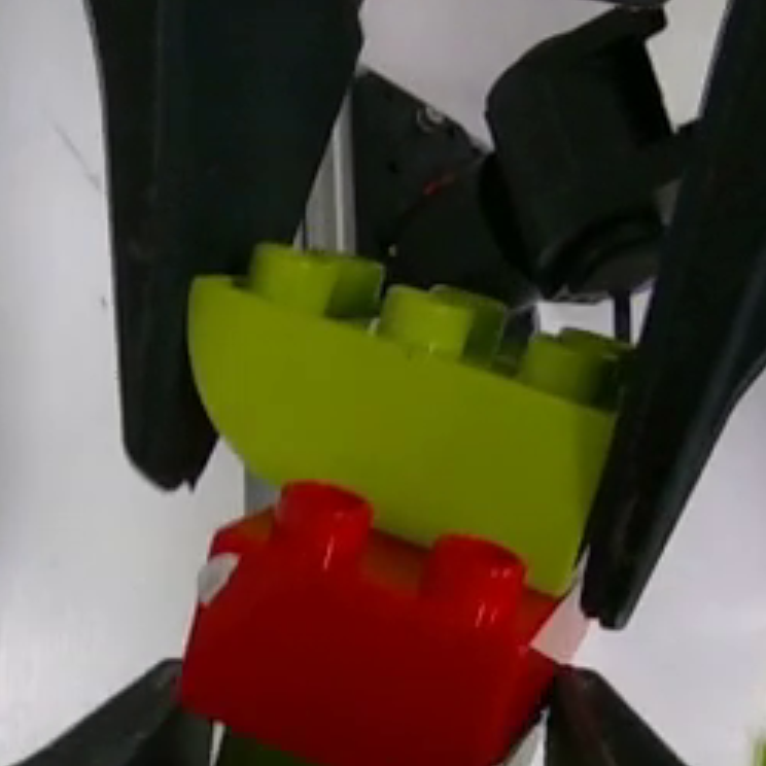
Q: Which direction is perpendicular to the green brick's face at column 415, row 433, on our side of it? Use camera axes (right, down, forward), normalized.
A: (-0.33, 0.13, -0.94)
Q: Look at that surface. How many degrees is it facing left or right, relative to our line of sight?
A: 18° left
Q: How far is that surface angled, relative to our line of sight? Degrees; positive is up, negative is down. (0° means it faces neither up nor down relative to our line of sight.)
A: -10
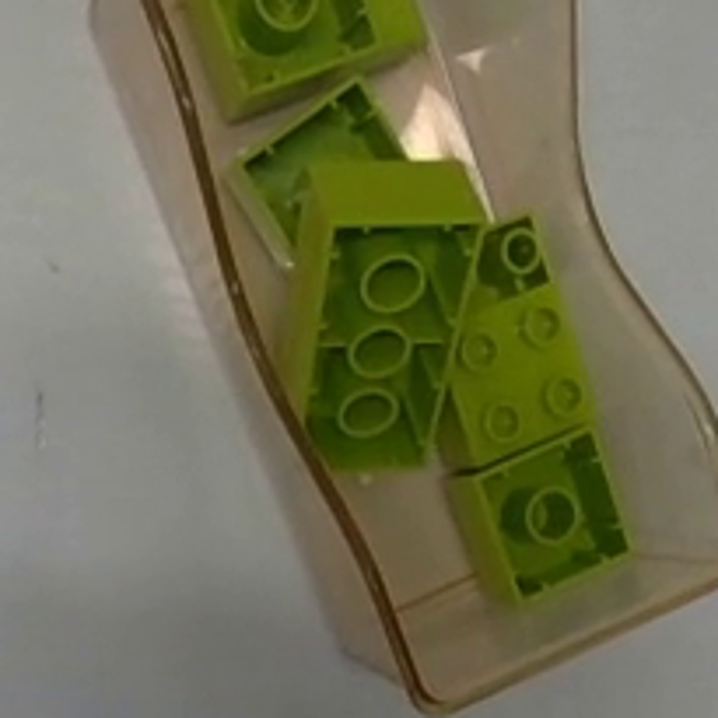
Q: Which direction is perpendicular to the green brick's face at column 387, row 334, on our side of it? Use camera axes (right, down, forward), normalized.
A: (0.24, 0.63, -0.74)
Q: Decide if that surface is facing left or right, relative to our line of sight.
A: right
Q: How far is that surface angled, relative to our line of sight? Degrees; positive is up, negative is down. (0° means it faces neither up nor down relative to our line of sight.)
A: -40
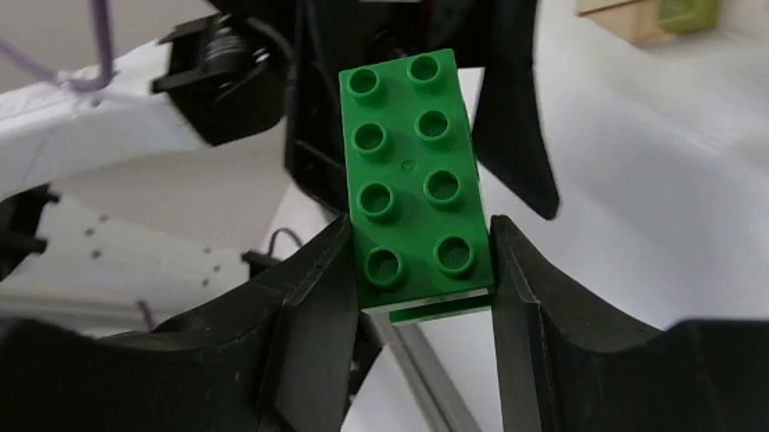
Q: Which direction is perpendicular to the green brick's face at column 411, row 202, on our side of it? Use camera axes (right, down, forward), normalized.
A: (-0.23, -0.28, -0.93)
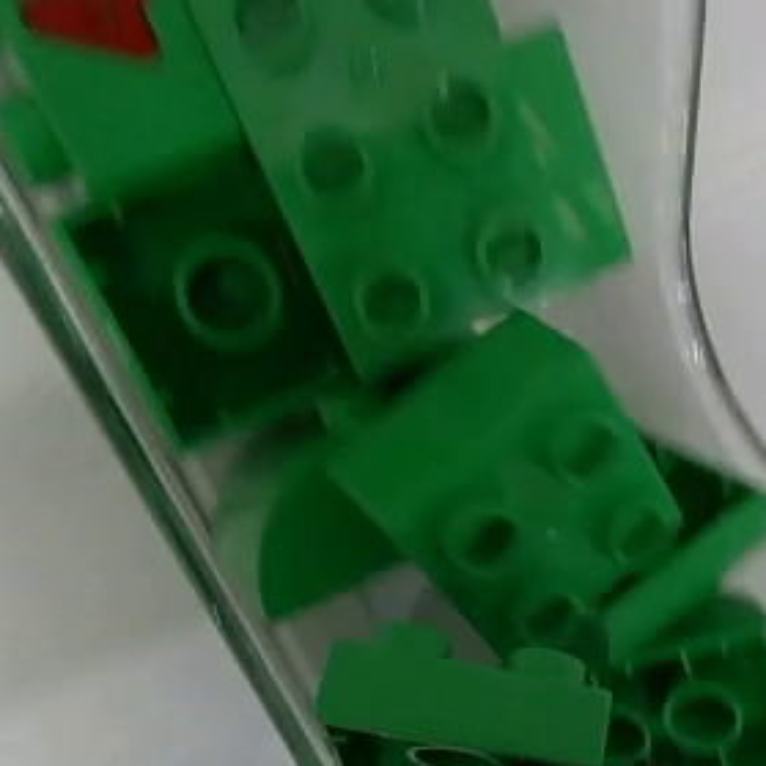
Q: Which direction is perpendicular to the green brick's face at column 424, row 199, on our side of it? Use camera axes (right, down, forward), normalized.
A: (0.07, 0.04, -1.00)
